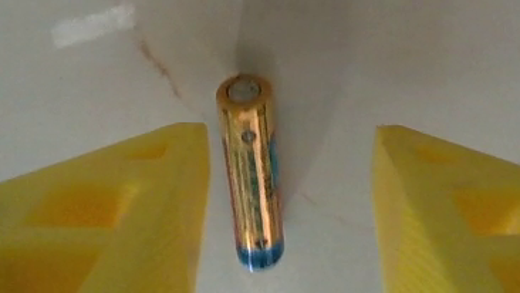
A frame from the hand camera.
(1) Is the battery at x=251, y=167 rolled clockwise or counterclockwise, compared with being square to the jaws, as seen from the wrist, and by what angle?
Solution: 4° CCW.
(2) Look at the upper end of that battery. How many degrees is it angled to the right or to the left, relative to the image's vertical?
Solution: 6° left.
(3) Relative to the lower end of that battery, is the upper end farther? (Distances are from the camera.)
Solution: No.
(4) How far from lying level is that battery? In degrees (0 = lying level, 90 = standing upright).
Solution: 4°.
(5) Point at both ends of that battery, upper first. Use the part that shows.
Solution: x=241, y=74 and x=262, y=269
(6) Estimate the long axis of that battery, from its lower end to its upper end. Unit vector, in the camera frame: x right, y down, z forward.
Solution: (-0.09, -0.78, -0.63)
